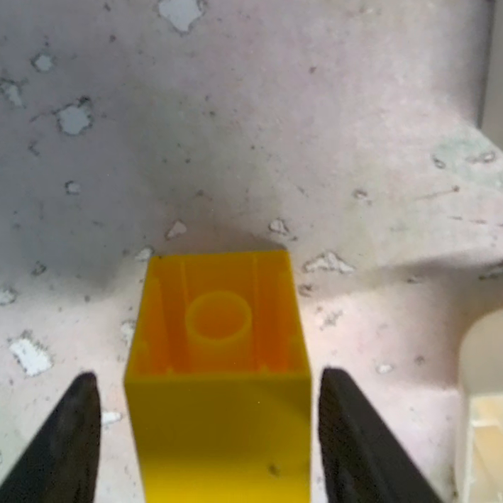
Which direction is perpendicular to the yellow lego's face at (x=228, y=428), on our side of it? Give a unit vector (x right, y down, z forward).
[0.03, 0.57, -0.82]
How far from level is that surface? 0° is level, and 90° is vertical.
4°
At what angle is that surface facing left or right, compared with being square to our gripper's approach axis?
3° left
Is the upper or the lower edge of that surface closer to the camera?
The upper edge
